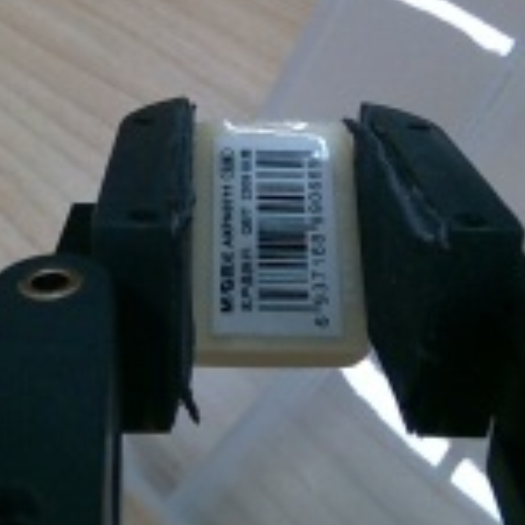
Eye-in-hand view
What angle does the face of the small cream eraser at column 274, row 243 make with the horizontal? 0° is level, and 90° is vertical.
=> 13°.
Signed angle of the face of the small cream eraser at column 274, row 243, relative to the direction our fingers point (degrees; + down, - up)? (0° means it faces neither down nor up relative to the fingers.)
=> -44
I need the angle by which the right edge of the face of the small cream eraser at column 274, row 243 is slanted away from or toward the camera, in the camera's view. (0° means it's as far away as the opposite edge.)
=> Away by 7°.
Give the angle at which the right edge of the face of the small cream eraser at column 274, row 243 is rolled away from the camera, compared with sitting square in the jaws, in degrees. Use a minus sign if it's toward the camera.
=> 2
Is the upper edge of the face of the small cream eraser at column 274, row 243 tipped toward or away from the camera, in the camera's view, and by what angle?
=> Away by 19°.
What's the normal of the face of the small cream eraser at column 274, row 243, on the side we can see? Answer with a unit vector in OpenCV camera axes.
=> [0.11, -0.30, -0.95]
